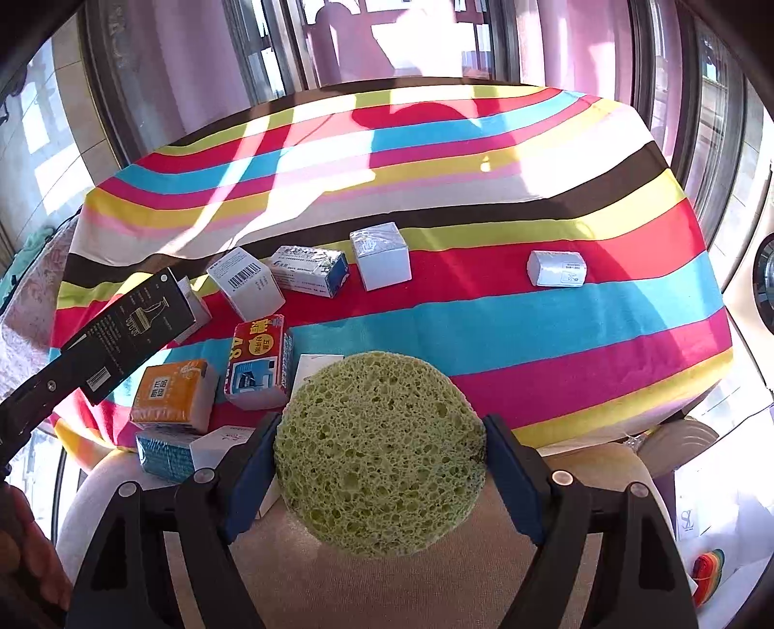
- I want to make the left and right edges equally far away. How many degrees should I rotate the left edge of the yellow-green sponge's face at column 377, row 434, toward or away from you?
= turn it away from me by 4°
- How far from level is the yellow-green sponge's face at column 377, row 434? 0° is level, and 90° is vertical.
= 16°
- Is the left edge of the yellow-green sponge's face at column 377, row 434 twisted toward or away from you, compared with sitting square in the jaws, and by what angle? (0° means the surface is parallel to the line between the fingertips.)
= toward me by 5°
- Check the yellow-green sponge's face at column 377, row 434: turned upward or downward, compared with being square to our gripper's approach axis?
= upward
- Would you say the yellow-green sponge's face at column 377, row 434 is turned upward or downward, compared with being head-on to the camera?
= upward
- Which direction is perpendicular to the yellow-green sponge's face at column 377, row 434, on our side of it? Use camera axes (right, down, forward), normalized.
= x=0.10, y=-0.53, z=-0.84
